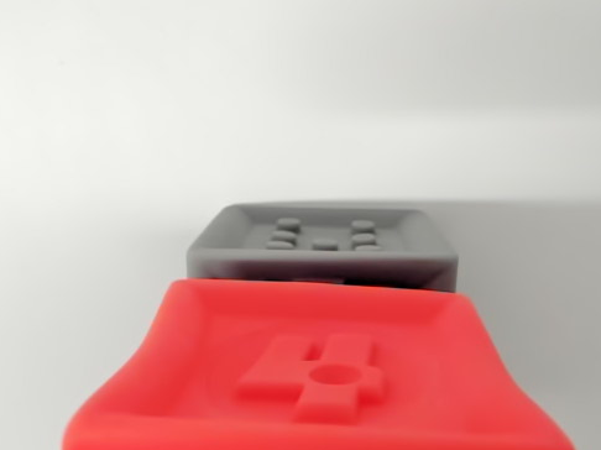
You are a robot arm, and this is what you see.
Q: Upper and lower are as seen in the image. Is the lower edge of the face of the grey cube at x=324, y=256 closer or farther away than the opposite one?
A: closer
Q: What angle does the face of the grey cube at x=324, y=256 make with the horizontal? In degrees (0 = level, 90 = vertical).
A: 90°
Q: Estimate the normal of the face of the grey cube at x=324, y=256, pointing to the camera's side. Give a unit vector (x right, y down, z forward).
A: [0.04, -0.98, -0.19]
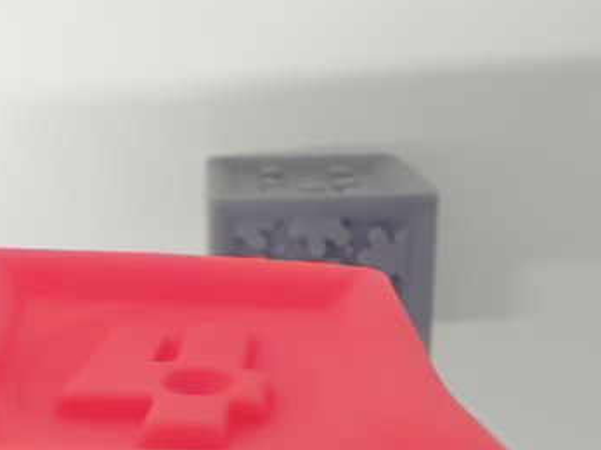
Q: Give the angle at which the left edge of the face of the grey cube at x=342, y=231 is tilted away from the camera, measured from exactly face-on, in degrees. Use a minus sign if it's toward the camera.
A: -9
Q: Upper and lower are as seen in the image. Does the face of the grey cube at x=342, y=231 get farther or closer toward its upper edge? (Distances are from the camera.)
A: closer
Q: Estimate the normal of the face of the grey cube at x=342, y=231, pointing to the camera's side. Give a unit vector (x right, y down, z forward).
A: [0.10, 0.27, -0.96]
